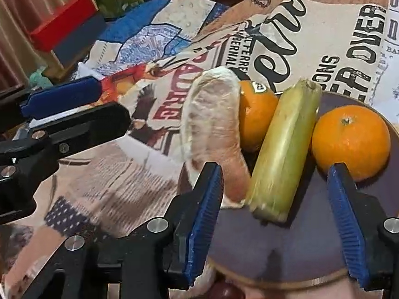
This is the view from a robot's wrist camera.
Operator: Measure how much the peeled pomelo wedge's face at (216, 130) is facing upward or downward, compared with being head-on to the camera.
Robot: down by 5°
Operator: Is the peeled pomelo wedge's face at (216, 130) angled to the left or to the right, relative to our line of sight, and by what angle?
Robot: left by 13°
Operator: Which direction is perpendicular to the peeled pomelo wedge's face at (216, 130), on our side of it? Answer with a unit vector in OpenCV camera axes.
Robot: x=-0.29, y=0.14, z=-0.95
